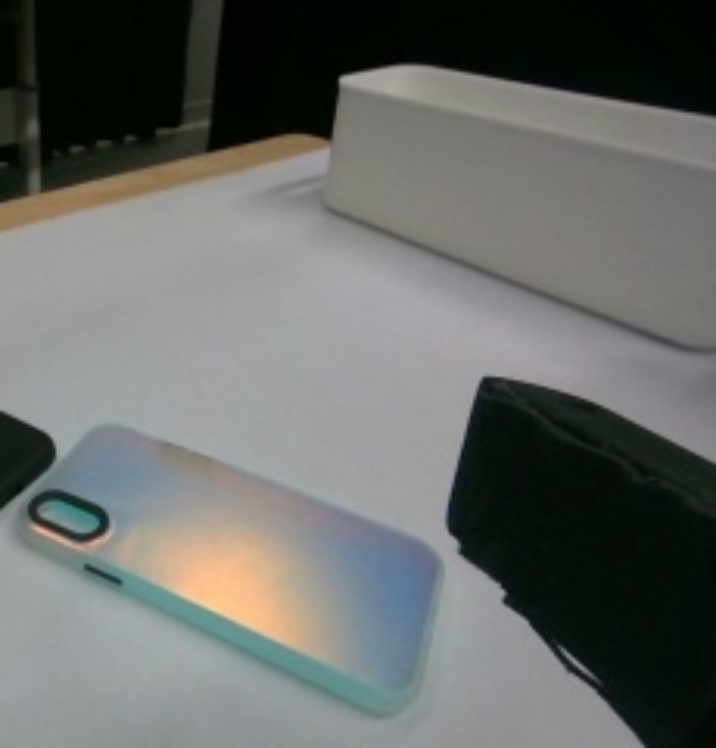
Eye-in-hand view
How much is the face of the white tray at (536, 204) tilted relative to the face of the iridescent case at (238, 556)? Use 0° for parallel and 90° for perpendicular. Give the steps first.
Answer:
Normal (right, down, forward): [-0.62, 0.37, -0.69]
Other normal: [0.22, -0.82, -0.52]
Result: 85 degrees.
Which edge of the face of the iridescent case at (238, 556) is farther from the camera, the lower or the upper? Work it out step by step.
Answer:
Normal (right, down, forward): [0.22, -0.82, -0.52]
Result: The upper edge.
